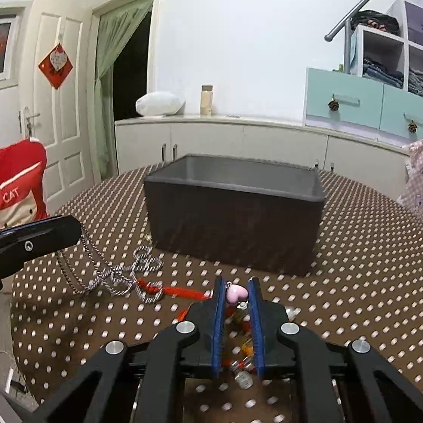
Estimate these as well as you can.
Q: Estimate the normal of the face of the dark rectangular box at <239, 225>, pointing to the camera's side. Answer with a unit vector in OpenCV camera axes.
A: (-0.32, 0.41, -0.86)
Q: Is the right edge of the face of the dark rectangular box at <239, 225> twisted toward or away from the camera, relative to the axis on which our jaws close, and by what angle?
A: toward the camera by 13 deg
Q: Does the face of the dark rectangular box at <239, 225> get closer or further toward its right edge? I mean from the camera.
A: closer
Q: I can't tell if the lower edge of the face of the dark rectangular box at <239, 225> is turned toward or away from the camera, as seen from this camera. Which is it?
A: away from the camera
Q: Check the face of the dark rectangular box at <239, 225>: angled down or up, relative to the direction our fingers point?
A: down
